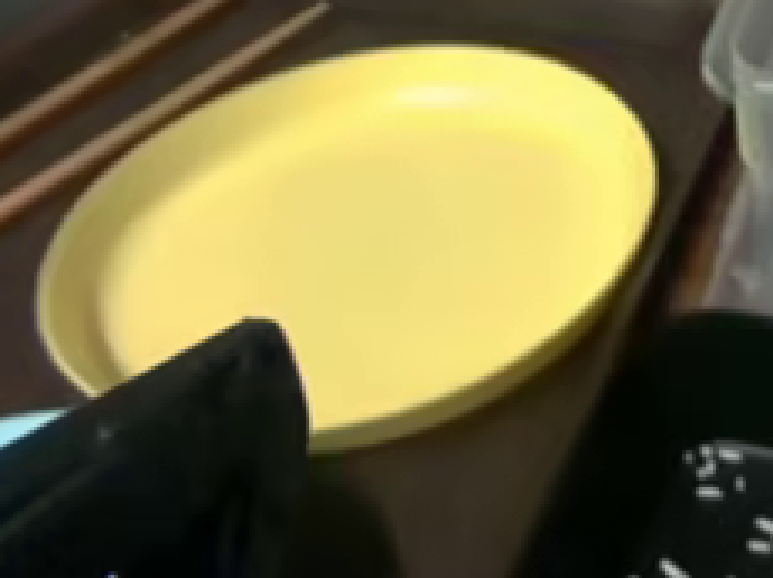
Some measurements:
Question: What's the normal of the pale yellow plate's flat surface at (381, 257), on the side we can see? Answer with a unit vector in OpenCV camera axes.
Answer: (-0.22, -0.72, -0.66)

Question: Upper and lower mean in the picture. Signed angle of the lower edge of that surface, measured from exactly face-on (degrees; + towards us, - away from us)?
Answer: 49

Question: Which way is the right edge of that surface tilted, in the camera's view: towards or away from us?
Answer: towards us

